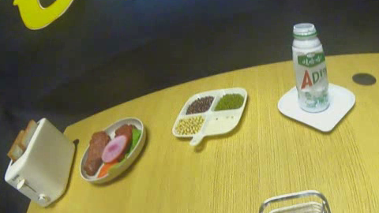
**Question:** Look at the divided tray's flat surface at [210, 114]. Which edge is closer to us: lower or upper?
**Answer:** Lower

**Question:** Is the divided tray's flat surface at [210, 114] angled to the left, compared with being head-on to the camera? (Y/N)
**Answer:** Y

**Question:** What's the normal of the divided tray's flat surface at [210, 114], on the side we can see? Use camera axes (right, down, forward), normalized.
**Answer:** x=-0.38, y=-0.79, z=-0.49

